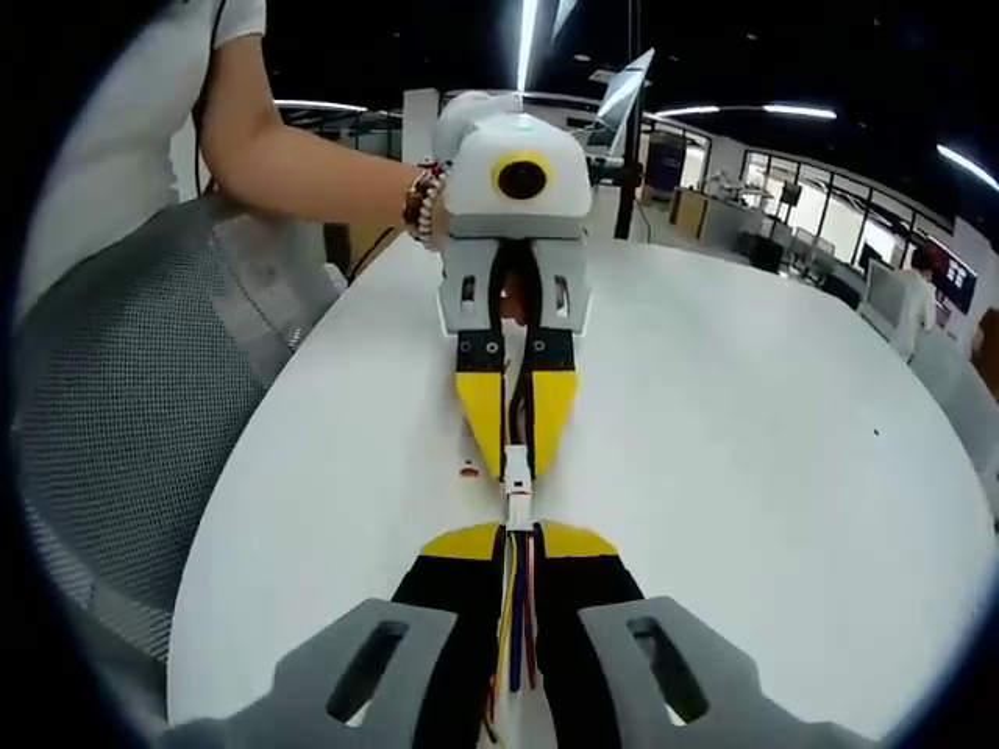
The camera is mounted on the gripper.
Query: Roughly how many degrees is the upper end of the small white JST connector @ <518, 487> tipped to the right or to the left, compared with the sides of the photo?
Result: 3 degrees to the left
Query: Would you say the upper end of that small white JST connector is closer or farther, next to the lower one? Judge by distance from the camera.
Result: farther
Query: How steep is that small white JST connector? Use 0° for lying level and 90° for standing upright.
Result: 18 degrees
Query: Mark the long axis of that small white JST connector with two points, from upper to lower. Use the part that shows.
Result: <516, 445> and <520, 530>
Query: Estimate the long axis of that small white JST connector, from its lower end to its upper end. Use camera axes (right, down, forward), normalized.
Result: (-0.02, -0.85, 0.53)
